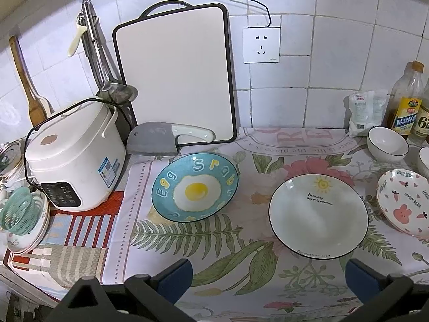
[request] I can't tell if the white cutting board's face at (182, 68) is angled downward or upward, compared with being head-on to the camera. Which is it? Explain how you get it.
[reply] Normal (right, down, forward): x=-0.09, y=0.59, z=-0.80
Result: Down.
